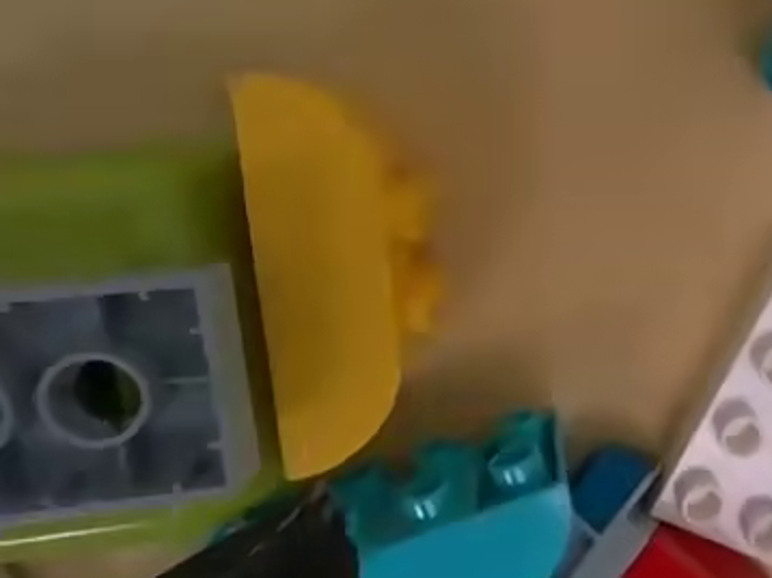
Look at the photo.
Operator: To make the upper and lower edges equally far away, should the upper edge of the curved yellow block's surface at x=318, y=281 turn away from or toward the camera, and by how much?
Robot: turn it 11 degrees away from the camera
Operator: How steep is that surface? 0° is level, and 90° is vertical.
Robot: 7 degrees
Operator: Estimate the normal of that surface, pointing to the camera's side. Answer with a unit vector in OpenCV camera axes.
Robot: x=-0.03, y=0.20, z=-0.98
